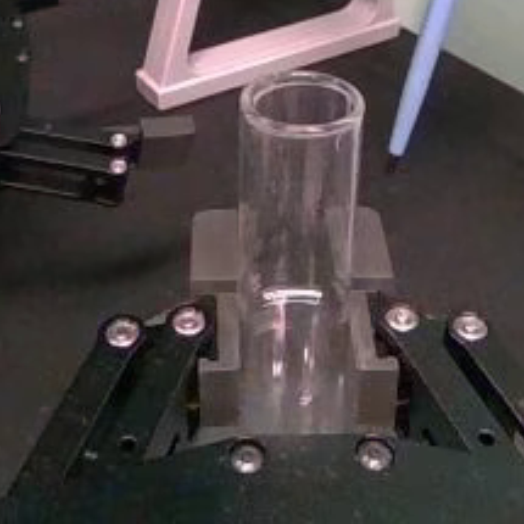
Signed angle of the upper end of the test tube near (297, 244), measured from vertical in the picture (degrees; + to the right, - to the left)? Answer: 0
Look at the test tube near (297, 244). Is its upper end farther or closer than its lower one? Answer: Closer.
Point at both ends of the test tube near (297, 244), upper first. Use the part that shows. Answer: (298, 72) and (295, 435)
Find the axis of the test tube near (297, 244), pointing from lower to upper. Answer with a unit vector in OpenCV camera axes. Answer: [0.01, -0.91, -0.42]
